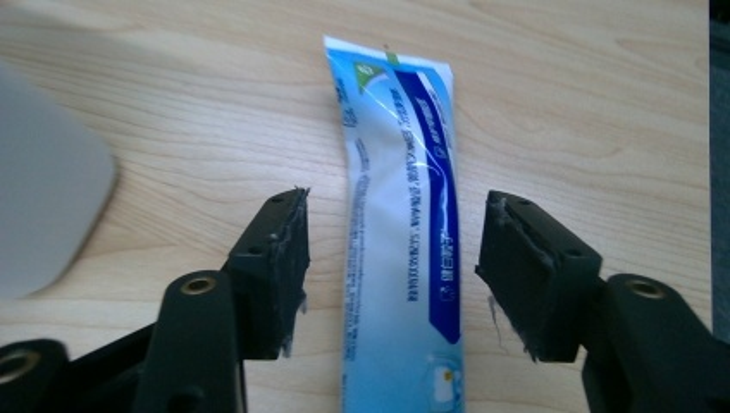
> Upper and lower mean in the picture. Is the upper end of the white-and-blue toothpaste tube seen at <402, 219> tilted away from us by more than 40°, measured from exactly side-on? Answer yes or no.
No
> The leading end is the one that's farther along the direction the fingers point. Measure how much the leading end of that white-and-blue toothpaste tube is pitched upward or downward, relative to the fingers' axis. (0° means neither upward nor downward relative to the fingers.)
Upward by 53°
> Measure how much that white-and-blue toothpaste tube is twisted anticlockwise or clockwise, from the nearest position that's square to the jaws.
Clockwise by 2°
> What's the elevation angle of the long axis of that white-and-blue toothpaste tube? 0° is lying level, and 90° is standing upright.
2°
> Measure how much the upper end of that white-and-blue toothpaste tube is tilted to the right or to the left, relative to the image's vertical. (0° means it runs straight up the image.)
0°
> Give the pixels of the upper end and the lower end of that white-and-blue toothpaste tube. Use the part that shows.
<401, 32> and <403, 412>
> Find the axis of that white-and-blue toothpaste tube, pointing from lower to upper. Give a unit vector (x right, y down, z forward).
[0.03, -0.95, 0.32]
